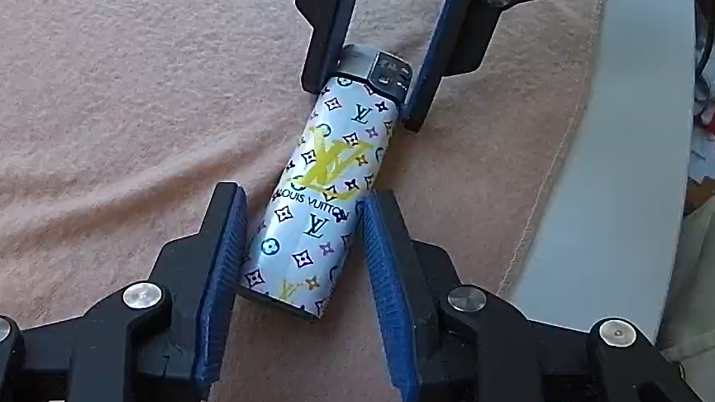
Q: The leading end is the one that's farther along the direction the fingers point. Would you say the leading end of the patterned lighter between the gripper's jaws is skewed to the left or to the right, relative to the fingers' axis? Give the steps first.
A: Ends: upper 381,50; lower 272,307
Axis, lower to upper (right, down, forward): (0.32, -0.86, 0.39)
Fingers: (-0.12, -0.50, 0.86)
Result: right
